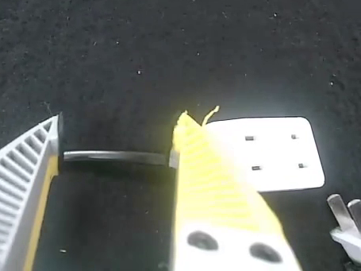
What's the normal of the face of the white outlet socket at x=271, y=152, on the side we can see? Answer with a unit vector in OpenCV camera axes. x=0.38, y=-0.21, z=-0.90
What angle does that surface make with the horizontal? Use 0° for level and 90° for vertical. 1 degree.
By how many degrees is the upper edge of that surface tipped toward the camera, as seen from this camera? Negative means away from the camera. -13
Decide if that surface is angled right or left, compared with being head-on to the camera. Right.
